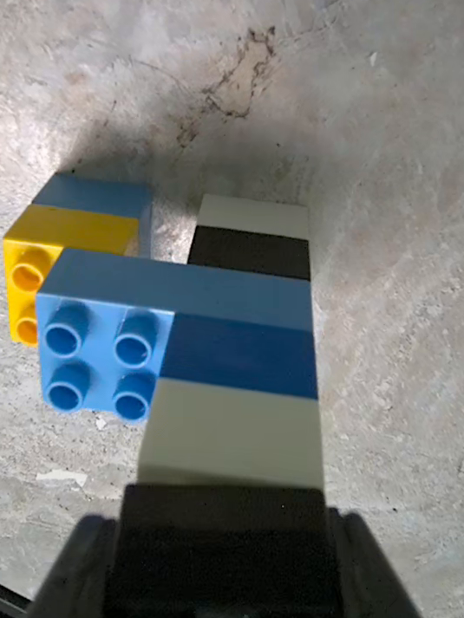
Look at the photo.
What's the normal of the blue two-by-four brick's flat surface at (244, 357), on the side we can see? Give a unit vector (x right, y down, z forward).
[0.07, -0.84, -0.53]
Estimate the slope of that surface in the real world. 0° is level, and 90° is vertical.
85 degrees
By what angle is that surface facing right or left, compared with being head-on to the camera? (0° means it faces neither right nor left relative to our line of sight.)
Right by 8 degrees
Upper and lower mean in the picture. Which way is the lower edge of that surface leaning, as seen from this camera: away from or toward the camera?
Toward
